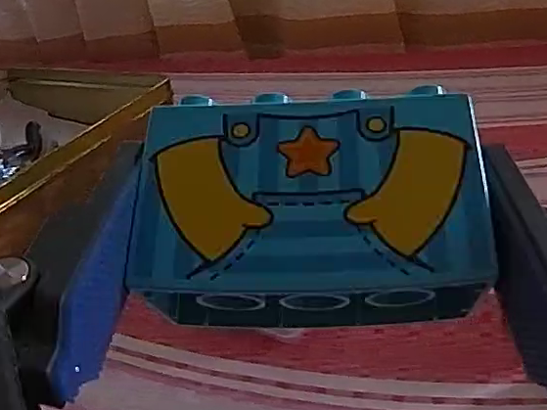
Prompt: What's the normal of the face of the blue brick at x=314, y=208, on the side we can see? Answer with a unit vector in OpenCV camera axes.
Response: (-0.14, -0.33, -0.93)

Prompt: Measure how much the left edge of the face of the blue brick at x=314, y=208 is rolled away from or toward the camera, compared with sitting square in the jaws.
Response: 5 deg away

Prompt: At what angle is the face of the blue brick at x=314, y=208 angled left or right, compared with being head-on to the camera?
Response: 5 deg left

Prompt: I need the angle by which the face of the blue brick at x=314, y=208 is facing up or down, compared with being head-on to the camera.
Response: 19 deg up

